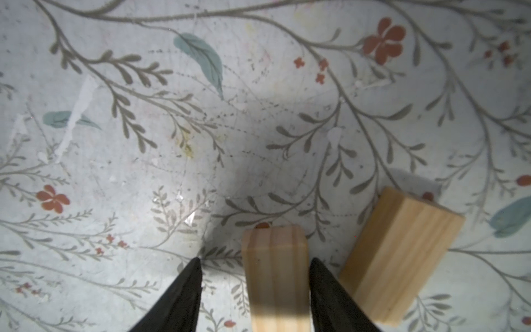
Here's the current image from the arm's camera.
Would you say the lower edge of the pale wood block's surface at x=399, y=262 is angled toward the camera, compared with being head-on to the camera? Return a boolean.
false
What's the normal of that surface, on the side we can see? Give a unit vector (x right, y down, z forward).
[0.03, 0.26, -0.96]
